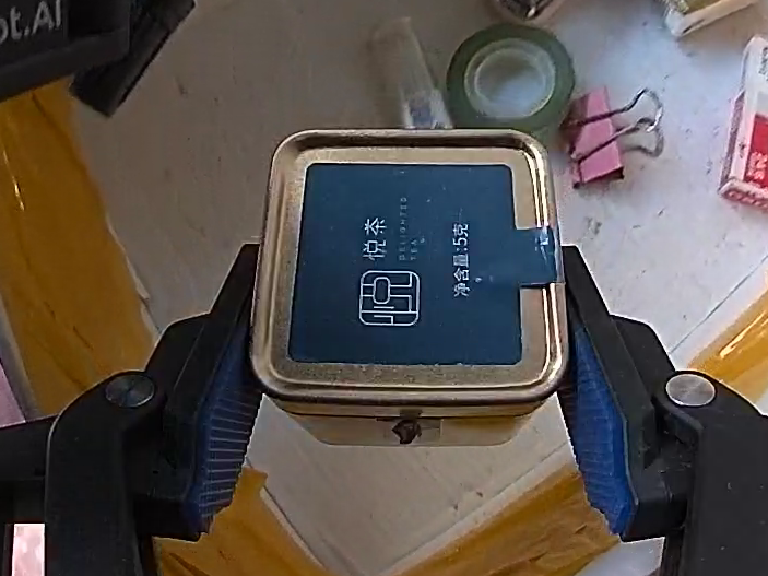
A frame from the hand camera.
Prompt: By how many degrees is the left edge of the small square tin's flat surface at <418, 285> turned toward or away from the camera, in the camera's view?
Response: 1° away from the camera

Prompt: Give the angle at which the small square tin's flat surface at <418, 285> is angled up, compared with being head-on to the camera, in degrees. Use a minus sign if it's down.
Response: 21

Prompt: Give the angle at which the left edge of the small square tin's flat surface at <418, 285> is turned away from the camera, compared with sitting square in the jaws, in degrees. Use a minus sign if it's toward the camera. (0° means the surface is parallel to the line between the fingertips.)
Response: 2

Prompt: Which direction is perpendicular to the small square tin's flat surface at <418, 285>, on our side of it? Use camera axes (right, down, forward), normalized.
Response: x=-0.06, y=-0.35, z=-0.93

